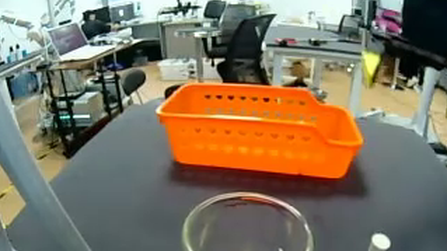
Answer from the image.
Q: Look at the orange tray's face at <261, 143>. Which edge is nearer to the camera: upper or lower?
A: Upper.
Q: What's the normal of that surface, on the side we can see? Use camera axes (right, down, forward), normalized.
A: [-0.19, 0.54, -0.82]
